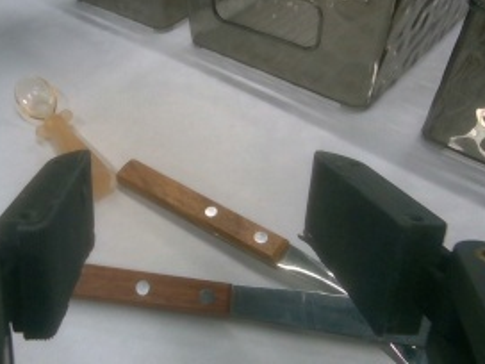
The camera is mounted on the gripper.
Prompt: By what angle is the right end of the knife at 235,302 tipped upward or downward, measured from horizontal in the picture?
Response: 8° down

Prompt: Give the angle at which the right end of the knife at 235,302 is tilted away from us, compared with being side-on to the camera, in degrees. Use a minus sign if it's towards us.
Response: -1

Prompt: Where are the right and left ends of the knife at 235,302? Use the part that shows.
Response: 422,328 and 76,279

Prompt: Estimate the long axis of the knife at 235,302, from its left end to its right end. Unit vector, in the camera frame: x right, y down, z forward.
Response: [1.00, 0.07, -0.02]

